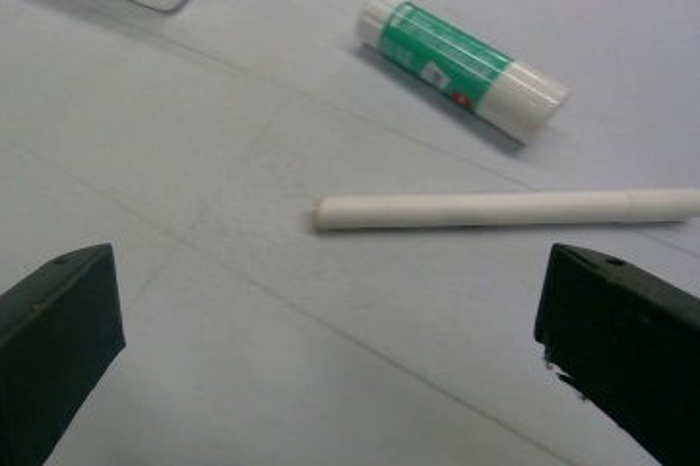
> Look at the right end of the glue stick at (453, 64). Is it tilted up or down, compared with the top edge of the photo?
Down
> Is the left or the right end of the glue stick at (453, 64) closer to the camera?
Right
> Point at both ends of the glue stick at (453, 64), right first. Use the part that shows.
(552, 116) and (360, 15)
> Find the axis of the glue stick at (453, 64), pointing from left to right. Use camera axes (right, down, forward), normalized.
x=0.76, y=0.59, z=-0.26
